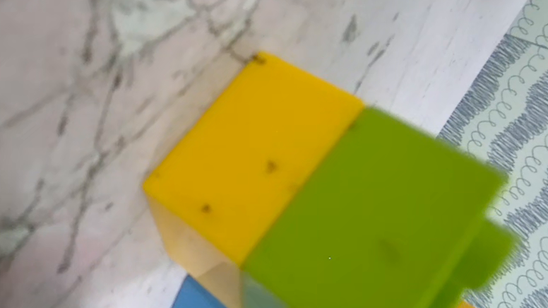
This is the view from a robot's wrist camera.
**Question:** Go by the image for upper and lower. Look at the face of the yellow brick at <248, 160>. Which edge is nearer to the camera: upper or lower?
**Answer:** lower

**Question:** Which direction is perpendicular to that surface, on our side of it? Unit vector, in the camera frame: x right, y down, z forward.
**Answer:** [0.05, -0.49, -0.87]

